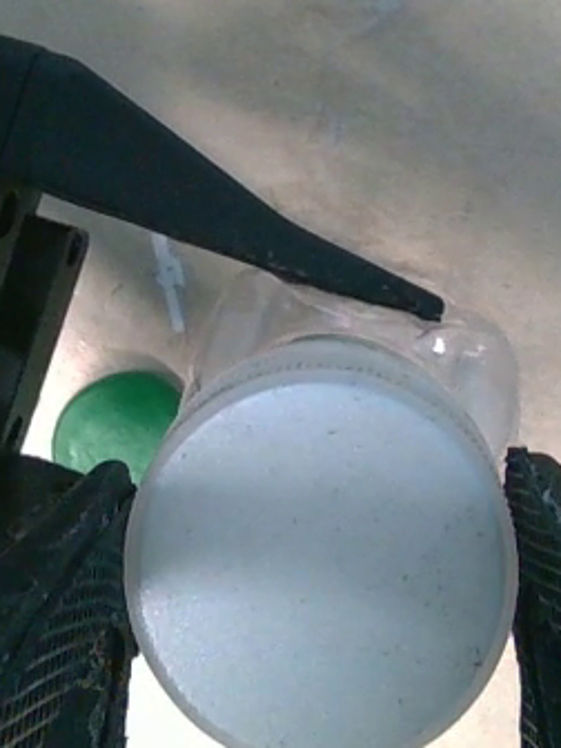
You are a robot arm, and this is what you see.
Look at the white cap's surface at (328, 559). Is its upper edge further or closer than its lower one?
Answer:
closer
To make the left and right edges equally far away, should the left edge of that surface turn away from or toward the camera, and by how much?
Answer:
0°
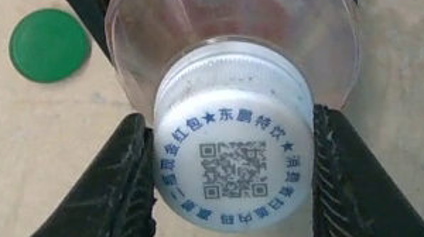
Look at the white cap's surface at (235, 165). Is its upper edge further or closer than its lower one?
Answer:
closer
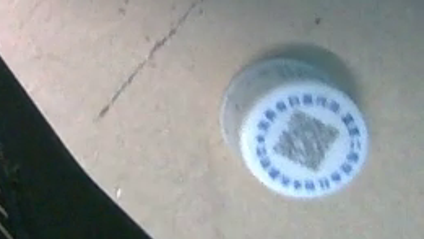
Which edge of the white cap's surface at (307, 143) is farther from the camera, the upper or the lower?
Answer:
the lower edge
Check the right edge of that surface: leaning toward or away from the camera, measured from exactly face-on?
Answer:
away from the camera
